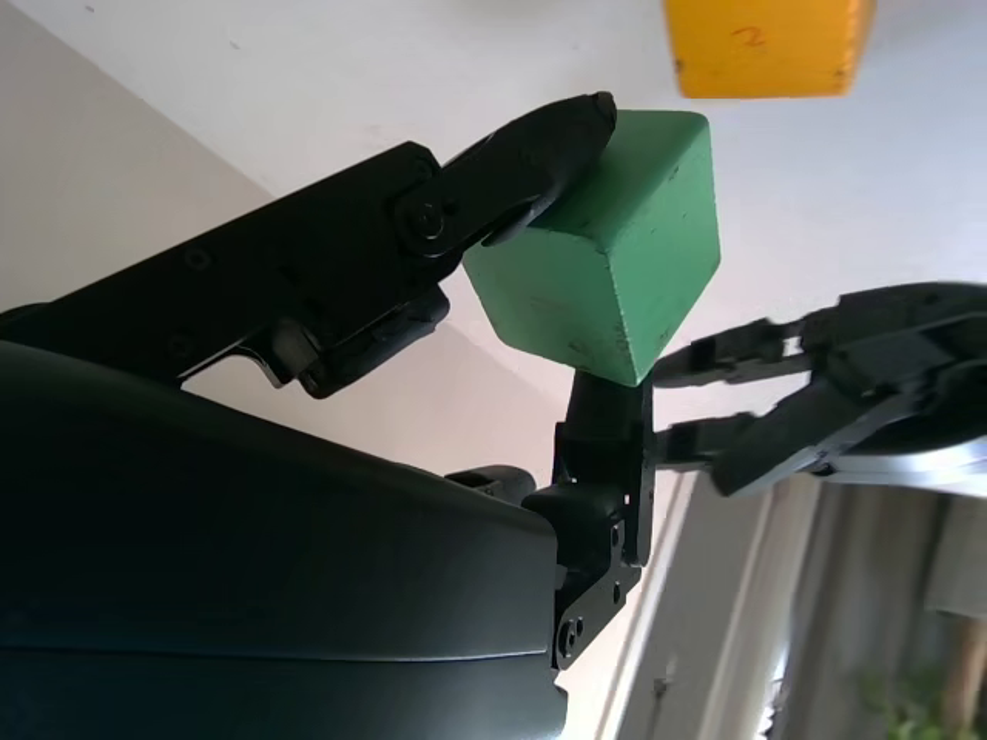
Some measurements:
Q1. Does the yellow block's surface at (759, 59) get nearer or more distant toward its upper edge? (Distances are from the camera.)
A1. Nearer.

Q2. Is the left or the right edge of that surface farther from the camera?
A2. The left edge.

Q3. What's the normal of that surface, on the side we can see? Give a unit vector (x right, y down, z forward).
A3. [-0.37, 0.90, -0.23]

